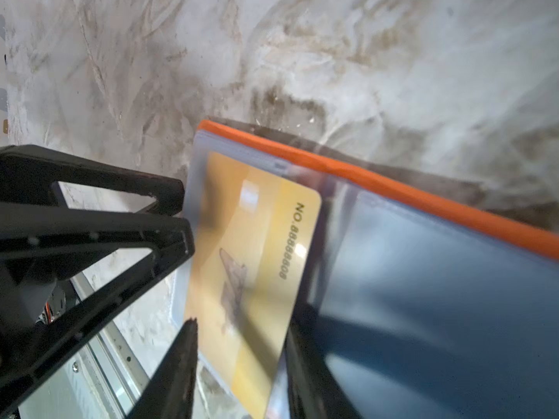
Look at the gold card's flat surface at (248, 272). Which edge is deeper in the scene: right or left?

The left edge.

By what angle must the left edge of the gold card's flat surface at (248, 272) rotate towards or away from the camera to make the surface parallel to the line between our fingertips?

Turn it towards the camera by 43°.

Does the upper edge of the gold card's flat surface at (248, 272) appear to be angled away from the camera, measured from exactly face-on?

Nope.

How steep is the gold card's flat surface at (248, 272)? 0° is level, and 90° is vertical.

3°.

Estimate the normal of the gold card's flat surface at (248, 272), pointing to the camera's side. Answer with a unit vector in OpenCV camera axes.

x=-0.56, y=0.11, z=-0.82

